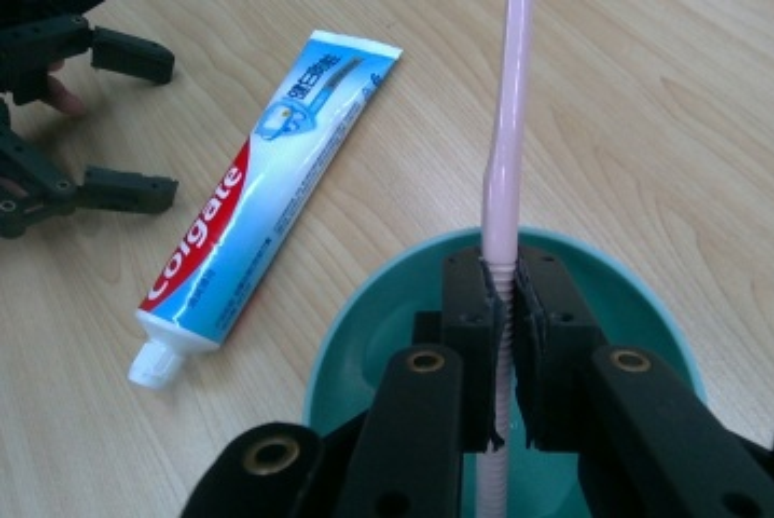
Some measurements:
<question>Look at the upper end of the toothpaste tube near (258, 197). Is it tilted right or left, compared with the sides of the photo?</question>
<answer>right</answer>
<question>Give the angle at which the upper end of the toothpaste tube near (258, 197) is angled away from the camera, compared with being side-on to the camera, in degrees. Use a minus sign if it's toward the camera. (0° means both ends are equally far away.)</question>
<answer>23</answer>
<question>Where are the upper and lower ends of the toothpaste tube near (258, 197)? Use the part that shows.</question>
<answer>(360, 19) and (150, 387)</answer>
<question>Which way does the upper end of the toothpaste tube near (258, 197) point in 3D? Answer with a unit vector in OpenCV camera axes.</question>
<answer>[0.36, -0.87, 0.33]</answer>
